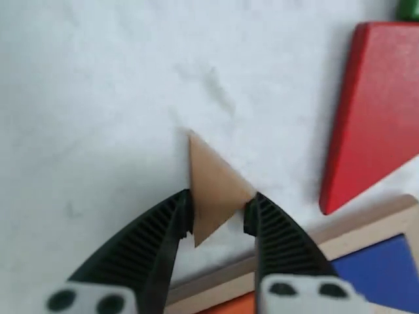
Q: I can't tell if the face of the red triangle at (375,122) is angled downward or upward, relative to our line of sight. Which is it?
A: down
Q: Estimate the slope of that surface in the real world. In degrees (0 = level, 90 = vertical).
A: 2°
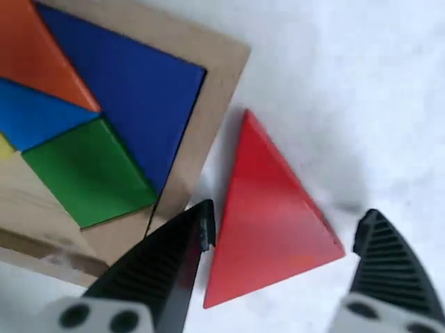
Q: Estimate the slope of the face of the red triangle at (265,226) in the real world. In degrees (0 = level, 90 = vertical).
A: 2°
